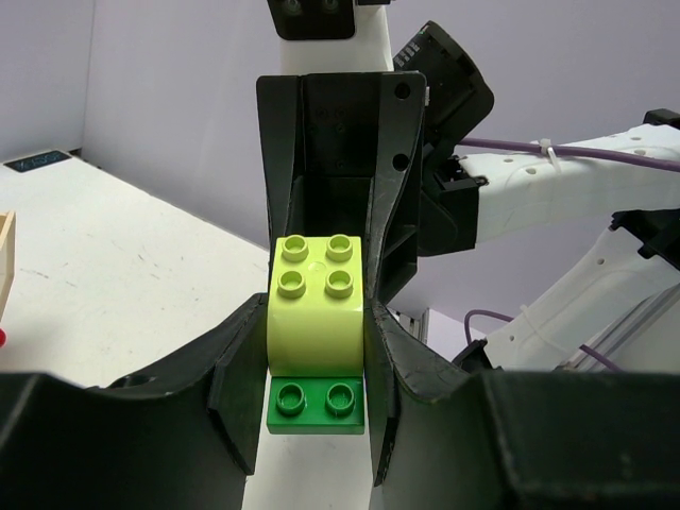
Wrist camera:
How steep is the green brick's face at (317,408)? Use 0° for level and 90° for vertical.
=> 30°
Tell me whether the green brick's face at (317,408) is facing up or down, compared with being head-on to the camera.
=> Up
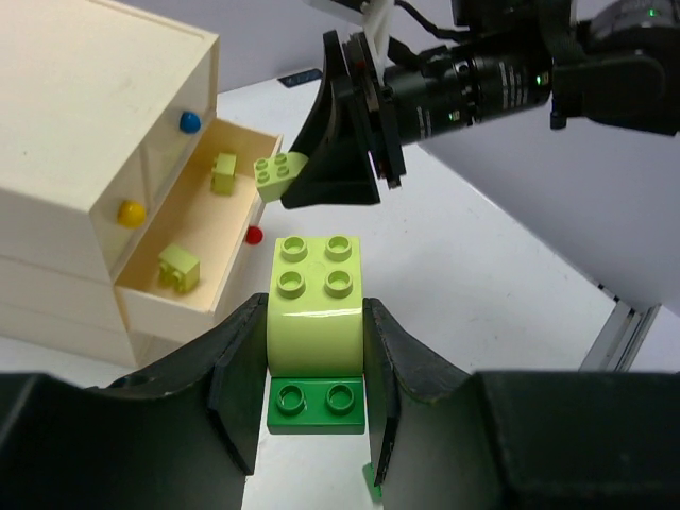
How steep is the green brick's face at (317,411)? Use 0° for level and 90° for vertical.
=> 17°
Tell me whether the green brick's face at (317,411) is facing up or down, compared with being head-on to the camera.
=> Up
